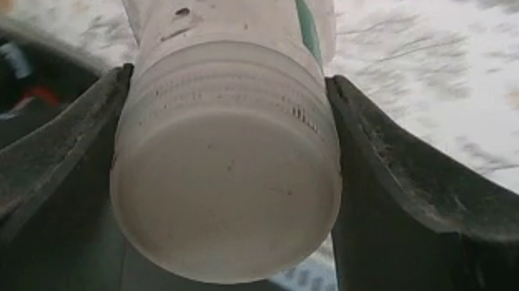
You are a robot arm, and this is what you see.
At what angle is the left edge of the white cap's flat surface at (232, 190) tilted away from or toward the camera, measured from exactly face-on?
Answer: 0°.
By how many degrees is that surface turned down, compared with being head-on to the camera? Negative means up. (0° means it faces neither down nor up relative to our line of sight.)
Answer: 37
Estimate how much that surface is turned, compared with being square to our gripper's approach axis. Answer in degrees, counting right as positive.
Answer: 0
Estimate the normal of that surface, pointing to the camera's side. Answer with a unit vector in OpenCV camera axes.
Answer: x=0.03, y=0.55, z=-0.83
